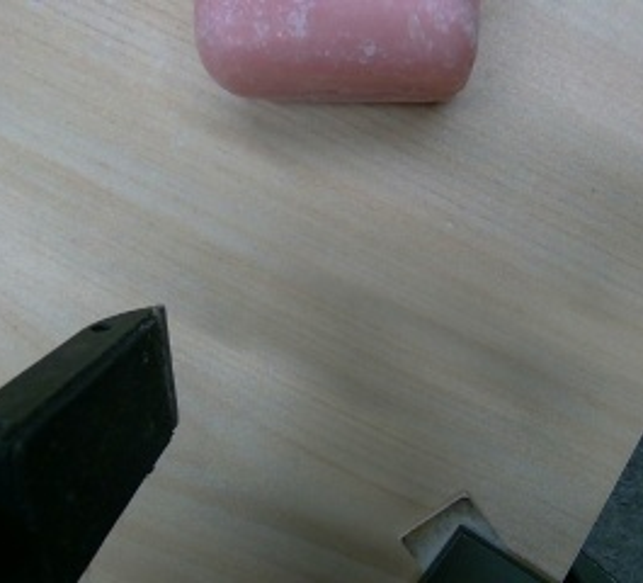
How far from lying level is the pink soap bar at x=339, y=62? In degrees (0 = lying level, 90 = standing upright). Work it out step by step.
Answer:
Ends: right x=474, y=61; left x=199, y=63
Axis, left to right (right, down, forward): (0.99, -0.01, -0.10)
Up: (-0.06, 0.13, -0.99)
Result: 2°
